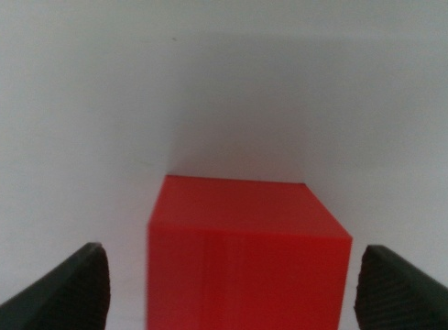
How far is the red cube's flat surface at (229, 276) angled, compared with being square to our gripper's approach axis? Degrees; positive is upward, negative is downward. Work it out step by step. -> Normal (right, down, forward): (0.08, 0.23, -0.97)
Fingers: (-0.03, -0.35, 0.94)
Result: 7
